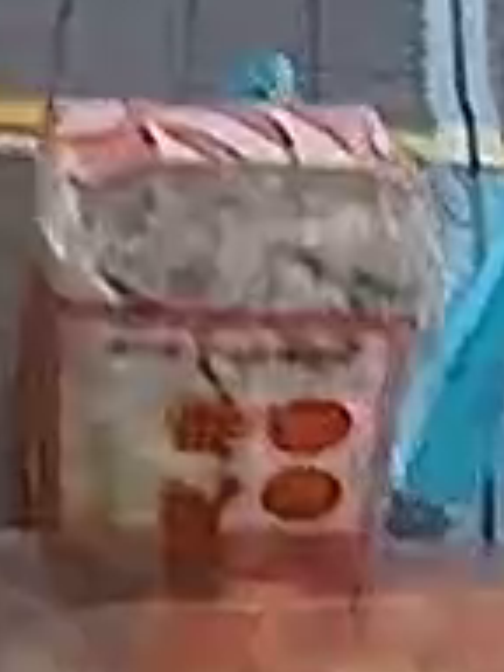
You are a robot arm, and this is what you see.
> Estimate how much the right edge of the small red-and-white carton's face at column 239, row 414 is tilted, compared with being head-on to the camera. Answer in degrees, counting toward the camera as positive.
-7
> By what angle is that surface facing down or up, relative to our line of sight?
Down by 47°
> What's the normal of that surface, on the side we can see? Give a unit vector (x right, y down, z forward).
(0.09, 0.70, -0.70)
